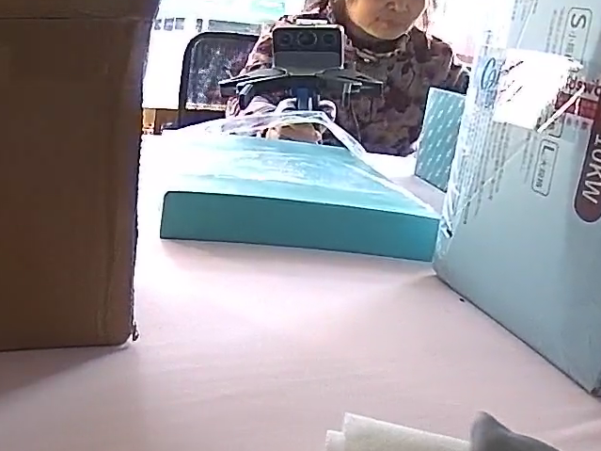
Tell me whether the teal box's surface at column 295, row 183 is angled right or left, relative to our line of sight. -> right
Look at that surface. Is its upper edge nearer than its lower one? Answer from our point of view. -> no
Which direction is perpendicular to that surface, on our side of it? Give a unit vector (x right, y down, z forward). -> [0.14, -0.96, -0.26]
